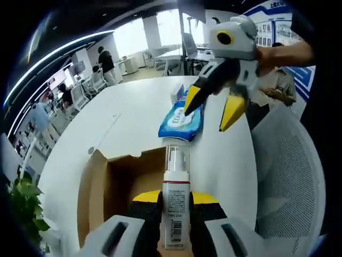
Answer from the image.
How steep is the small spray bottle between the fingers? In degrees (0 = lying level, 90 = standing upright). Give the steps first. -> Ends: lower (174, 249); upper (177, 146)
Axis, upper to lower (right, down, forward): (-0.05, 0.85, -0.53)
Up: (-0.16, -0.70, -0.69)
Result: 13°
